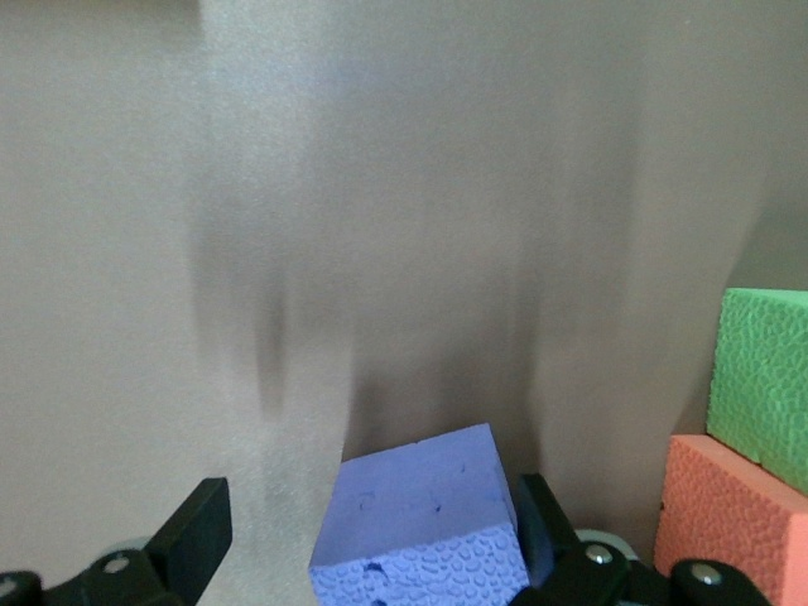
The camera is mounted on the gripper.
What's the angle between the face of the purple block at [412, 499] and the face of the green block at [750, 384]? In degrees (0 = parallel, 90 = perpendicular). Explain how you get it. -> Normal (right, down, forward): [-0.25, -0.95, -0.17]
Other normal: [-1.00, -0.05, -0.05]
Result: 72 degrees.
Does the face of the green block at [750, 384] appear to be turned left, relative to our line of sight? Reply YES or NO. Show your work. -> Normal (right, down, forward): [-1.00, -0.05, -0.05]
Result: YES
